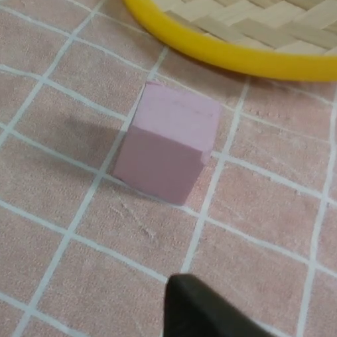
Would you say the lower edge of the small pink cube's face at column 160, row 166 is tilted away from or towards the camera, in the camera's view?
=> Away from the camera.
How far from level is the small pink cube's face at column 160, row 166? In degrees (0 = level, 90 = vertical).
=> 88°.
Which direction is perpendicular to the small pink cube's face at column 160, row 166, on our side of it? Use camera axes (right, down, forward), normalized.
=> [-0.21, 0.64, -0.74]
